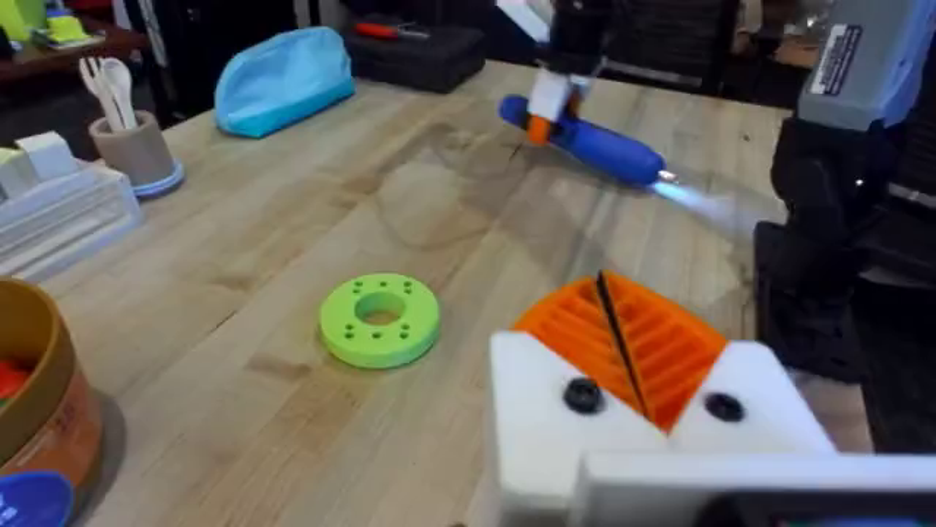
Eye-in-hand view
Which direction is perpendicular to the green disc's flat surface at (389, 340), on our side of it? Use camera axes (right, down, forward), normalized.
[0.03, -0.78, -0.63]
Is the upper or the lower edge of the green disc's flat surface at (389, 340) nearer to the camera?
Lower.
